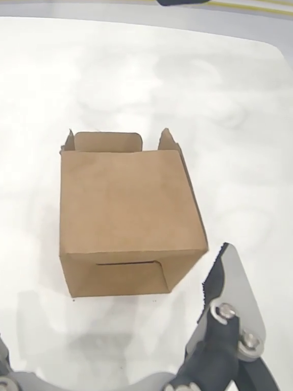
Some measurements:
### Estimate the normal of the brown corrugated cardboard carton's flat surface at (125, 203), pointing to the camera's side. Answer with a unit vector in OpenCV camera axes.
(0.18, -0.61, -0.77)

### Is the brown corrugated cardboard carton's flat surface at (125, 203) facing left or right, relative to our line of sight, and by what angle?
Right by 8°

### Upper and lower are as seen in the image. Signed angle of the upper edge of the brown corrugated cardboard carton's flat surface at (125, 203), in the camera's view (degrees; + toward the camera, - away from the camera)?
-36

